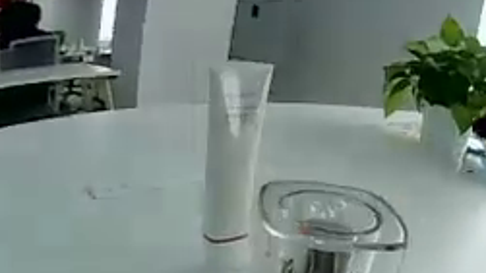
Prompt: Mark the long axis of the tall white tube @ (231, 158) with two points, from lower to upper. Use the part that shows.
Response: (221, 256) and (245, 61)

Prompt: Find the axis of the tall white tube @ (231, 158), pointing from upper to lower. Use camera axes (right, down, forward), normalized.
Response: [-0.12, 0.98, 0.18]

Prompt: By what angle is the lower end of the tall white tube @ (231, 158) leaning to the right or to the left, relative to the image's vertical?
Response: left by 7 degrees

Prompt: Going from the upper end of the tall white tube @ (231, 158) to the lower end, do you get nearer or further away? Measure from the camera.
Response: further away

